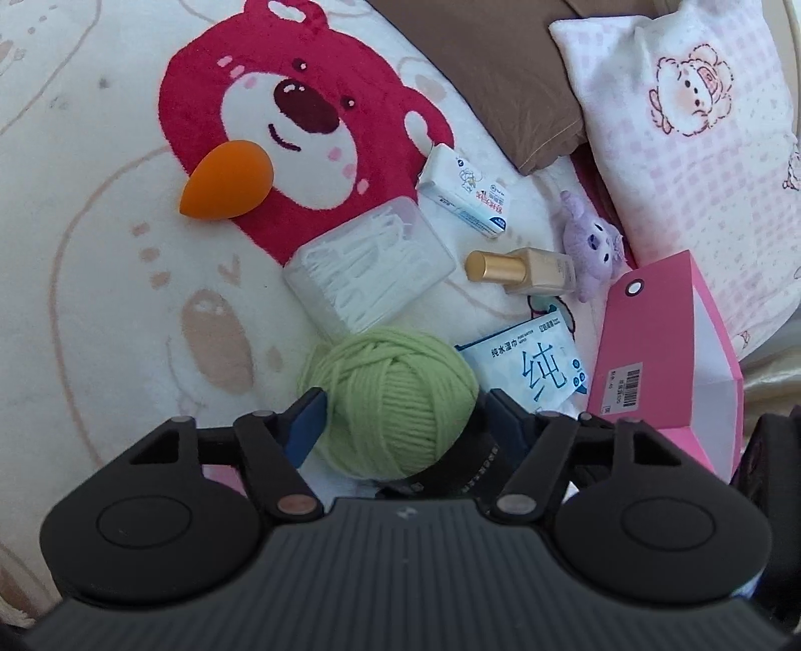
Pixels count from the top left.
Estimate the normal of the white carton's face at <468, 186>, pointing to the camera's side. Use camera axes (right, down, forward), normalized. x=0.49, y=-0.12, z=-0.87
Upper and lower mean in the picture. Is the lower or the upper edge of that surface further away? upper
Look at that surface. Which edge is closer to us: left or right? left
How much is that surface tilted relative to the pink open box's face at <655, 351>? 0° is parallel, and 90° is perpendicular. 88°
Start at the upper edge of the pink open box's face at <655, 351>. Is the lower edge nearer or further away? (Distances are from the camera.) nearer
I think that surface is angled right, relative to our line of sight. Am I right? nope
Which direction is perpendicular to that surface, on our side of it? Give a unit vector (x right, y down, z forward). x=-0.75, y=-0.59, z=-0.29
